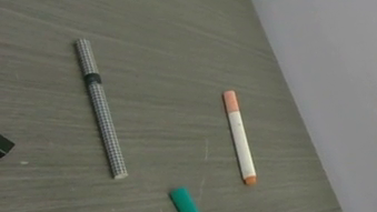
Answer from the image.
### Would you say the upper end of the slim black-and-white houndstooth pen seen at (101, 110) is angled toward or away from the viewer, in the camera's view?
Away.

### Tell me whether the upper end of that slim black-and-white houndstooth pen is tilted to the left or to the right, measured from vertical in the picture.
Left.

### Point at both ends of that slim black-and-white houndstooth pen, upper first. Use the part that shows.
(81, 39) and (121, 178)

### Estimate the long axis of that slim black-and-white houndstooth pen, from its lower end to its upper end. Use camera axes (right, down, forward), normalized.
x=-0.25, y=-0.88, z=0.41

